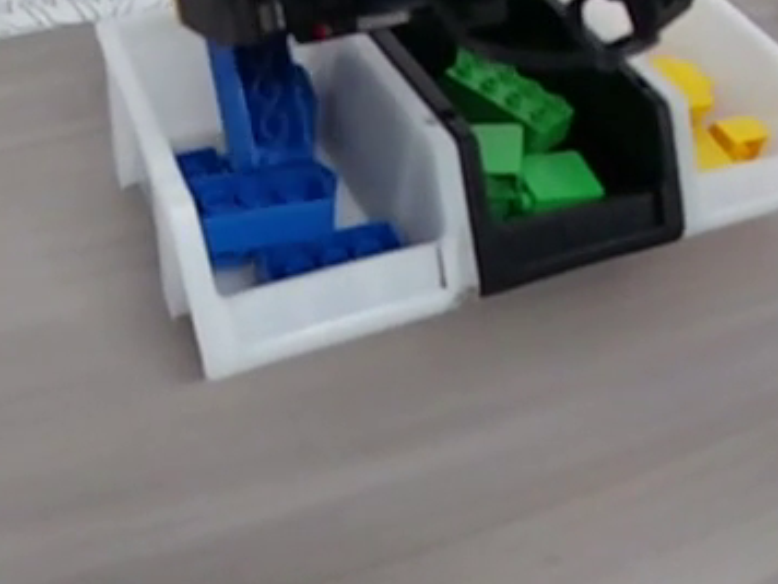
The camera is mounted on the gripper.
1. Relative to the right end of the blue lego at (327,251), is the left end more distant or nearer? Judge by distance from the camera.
nearer
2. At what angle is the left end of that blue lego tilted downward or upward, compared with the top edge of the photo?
15° downward
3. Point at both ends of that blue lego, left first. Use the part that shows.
(256,270) and (399,232)
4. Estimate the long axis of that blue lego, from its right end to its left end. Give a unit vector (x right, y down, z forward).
x=-0.88, y=0.25, z=-0.39
